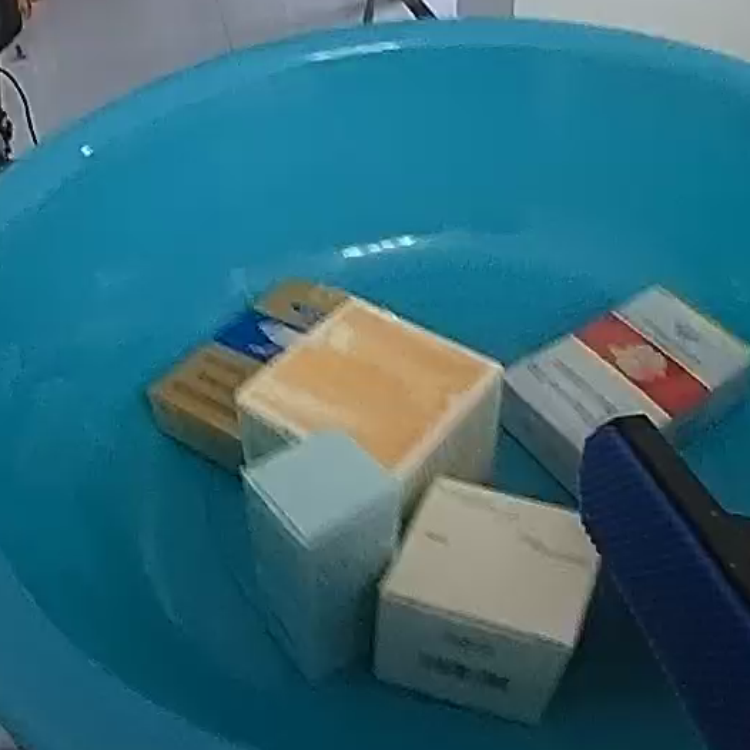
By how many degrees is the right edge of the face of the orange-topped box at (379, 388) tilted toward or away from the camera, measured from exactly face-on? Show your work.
Normal (right, down, forward): x=0.29, y=-0.51, z=-0.81
Result: 20° away
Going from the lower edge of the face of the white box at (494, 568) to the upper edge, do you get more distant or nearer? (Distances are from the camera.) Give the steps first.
Normal (right, down, forward): x=-0.01, y=-0.69, z=-0.73
Result: More distant
